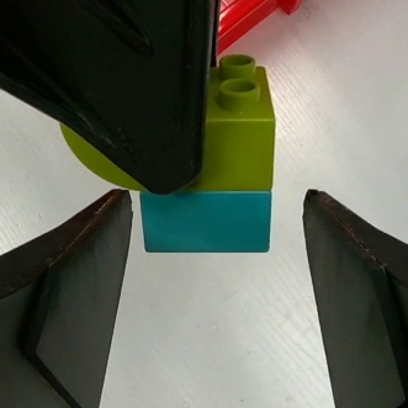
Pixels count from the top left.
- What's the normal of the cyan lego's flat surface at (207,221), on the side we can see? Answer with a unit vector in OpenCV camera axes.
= (0.02, 0.59, -0.81)
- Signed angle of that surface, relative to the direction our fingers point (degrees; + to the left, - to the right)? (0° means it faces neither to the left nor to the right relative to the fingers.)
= -3
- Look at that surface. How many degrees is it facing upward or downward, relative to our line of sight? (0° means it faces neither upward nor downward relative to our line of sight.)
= 38° down.
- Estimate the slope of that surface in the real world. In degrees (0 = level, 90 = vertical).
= 37°.
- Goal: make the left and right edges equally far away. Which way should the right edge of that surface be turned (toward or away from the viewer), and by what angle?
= Turn it 2° toward the viewer.
